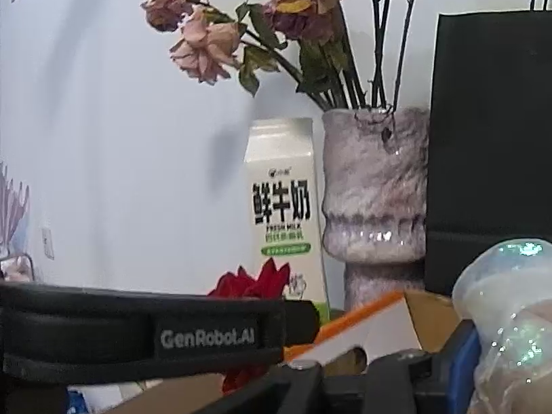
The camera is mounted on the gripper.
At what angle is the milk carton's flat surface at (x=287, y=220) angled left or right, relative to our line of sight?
left by 5°
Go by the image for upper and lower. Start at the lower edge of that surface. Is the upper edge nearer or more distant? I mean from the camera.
nearer
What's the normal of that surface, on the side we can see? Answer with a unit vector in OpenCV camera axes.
(-0.11, 0.11, -0.99)
